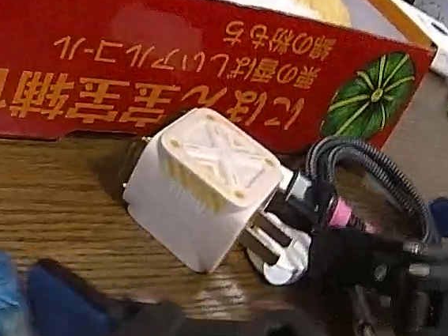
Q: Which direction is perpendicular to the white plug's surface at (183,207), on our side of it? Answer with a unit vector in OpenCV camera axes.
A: (-0.43, 0.34, -0.83)
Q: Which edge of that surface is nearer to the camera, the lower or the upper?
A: the upper edge
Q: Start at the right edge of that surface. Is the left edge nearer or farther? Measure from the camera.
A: farther
